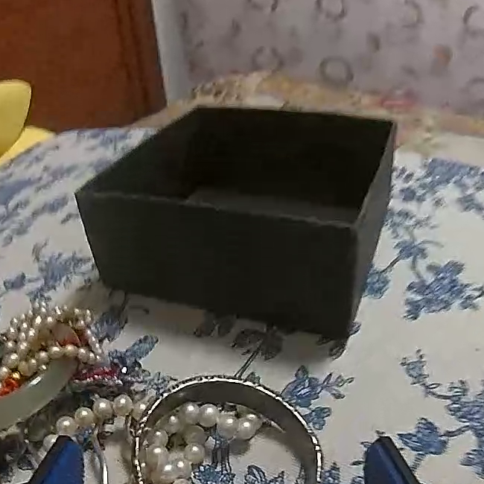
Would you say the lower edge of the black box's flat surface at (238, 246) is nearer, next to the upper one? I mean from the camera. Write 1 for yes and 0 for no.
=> 0
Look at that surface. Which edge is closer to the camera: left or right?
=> right
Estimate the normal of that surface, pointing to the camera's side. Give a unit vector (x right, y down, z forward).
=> [-0.39, 0.54, -0.74]
